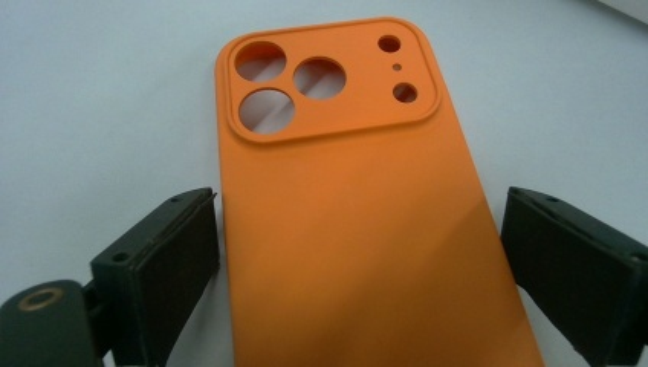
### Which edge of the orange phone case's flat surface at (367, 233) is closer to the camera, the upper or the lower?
Lower.

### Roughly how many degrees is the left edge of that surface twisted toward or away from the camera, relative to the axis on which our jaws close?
0 degrees.

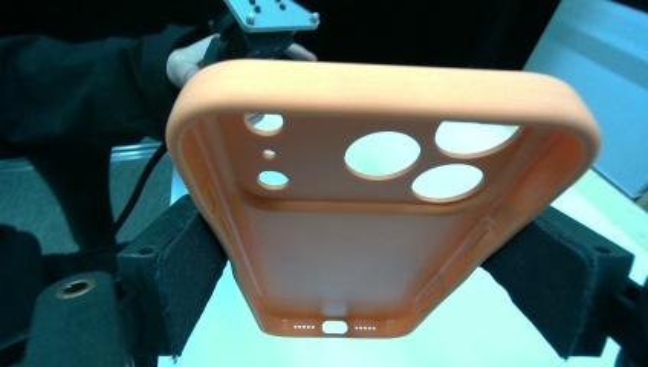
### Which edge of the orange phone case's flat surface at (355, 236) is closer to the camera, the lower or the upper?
Upper.

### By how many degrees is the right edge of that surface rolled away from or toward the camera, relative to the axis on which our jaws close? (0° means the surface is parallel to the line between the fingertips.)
1 degree toward.

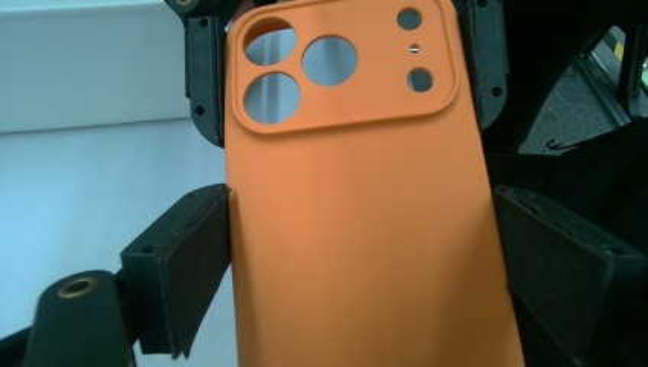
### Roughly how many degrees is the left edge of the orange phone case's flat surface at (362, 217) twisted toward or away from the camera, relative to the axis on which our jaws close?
3 degrees away.

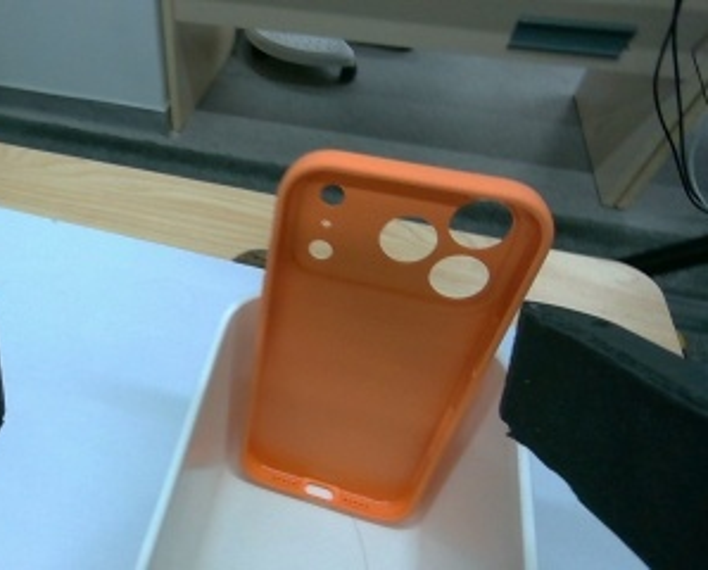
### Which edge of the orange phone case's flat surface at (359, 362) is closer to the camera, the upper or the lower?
Upper.

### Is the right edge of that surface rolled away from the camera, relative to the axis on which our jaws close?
No.

